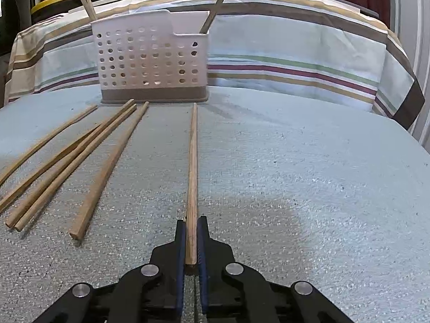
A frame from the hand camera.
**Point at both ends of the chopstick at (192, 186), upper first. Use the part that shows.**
(193, 104) and (191, 267)

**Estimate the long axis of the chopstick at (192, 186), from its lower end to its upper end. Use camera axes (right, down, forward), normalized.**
[-0.07, -0.56, 0.83]

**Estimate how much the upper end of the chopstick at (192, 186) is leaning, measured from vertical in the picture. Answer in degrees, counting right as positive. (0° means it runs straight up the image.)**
1

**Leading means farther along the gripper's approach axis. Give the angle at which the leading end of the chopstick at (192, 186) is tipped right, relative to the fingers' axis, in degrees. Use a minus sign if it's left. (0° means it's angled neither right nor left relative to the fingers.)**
1

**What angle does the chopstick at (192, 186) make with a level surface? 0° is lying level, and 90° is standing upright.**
0°

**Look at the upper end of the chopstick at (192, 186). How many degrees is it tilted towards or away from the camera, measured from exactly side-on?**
60° away from the camera

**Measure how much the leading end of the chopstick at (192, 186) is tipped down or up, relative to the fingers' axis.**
22° up

